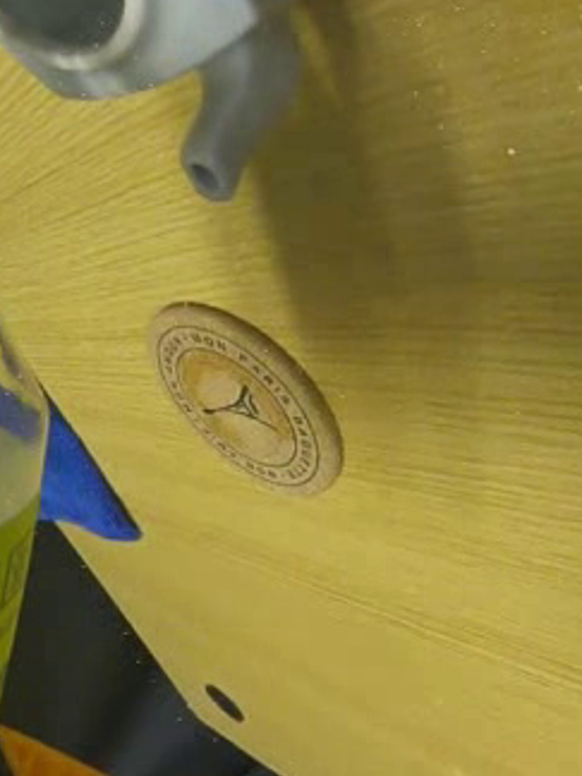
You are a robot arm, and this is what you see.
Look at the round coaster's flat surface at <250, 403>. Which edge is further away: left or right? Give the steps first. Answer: Normal (right, down, forward): (-0.57, 0.61, -0.55)
Result: left
